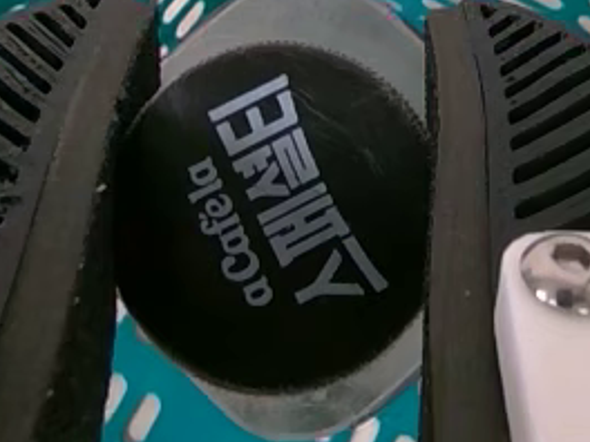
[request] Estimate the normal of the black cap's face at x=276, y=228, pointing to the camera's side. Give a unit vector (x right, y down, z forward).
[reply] (-0.06, 0.25, -0.97)
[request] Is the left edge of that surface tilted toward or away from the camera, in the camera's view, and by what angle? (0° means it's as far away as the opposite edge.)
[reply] 5° away.
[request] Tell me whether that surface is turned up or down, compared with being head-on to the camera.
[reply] Down.
